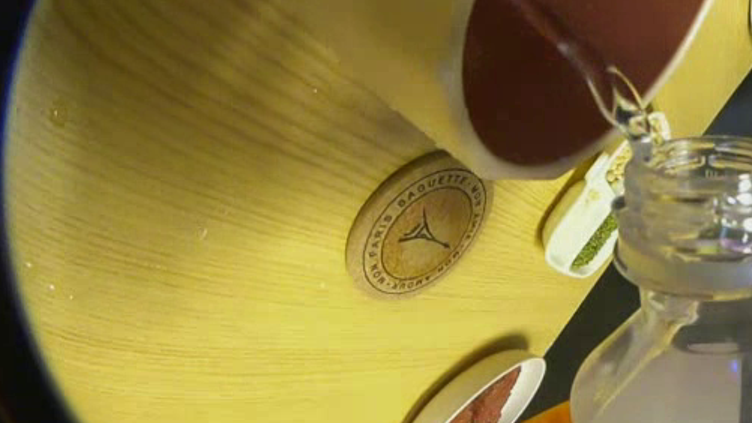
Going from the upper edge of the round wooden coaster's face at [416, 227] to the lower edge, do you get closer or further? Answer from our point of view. Further.
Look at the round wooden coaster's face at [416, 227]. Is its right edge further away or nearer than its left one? Further away.
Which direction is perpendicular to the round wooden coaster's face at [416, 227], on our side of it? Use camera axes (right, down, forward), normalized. [0.59, 0.52, -0.62]
